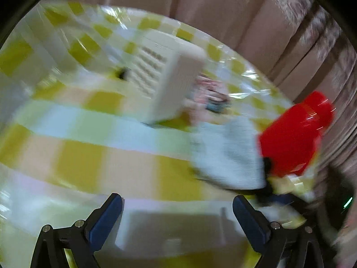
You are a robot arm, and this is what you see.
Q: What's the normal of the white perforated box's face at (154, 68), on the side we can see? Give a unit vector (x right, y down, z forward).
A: x=-0.67, y=0.20, z=-0.71
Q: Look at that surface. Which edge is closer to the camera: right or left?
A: The right edge.
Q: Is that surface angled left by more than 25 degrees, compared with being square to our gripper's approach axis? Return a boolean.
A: True
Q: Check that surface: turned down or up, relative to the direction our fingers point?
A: Down.
